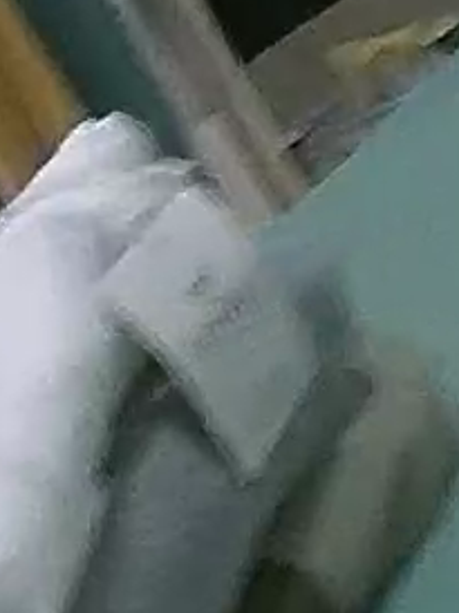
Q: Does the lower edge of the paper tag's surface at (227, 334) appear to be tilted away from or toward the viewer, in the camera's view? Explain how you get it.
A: Normal (right, down, forward): x=0.67, y=-0.20, z=-0.72
Result: toward
